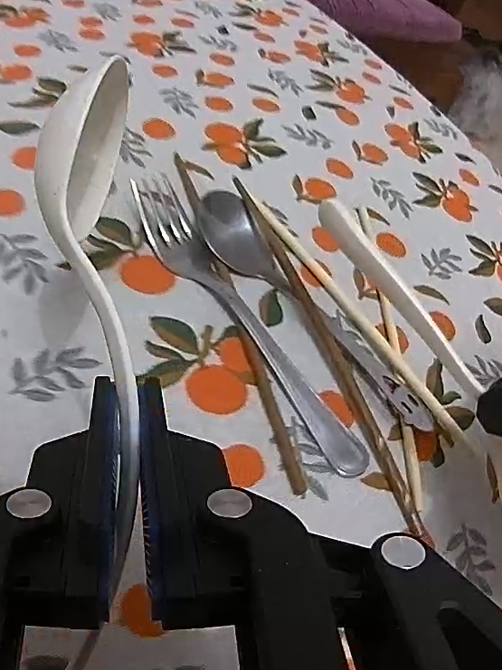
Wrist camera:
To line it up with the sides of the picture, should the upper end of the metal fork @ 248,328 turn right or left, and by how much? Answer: turn it 38° right
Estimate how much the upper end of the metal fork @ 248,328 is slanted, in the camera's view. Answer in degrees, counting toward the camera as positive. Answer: -19
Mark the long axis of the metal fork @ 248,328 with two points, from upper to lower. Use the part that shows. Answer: 130,183 and 362,474
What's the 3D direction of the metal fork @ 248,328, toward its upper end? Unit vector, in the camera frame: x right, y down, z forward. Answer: x=-0.60, y=-0.75, z=0.28
